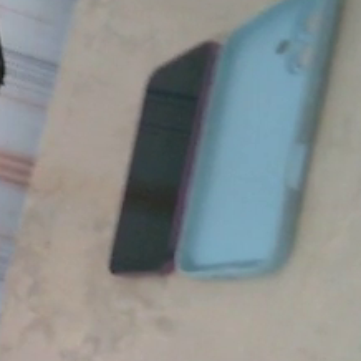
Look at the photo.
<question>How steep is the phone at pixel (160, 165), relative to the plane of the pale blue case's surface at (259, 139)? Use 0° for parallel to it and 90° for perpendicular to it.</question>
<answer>1°</answer>
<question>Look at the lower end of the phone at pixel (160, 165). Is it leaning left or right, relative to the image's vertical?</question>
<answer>left</answer>
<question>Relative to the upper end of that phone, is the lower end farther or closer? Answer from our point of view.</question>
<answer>closer</answer>
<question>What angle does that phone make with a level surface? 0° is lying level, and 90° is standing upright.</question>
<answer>1°</answer>
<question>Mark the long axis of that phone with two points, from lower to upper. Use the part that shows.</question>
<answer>(137, 277) and (185, 41)</answer>
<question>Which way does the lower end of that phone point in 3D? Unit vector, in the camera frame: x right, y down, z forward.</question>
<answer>x=-0.14, y=0.95, z=-0.28</answer>
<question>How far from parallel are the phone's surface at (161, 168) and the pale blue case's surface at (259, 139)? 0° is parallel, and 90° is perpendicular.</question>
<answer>1°</answer>
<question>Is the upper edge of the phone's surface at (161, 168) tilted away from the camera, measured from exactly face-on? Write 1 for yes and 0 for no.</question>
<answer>1</answer>
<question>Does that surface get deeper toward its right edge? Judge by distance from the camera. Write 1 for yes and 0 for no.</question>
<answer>0</answer>
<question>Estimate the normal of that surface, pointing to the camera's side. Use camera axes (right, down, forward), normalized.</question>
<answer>x=-0.79, y=-0.28, z=-0.55</answer>
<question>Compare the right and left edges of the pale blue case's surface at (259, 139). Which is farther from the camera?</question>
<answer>left</answer>
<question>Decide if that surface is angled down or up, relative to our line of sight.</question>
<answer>up</answer>
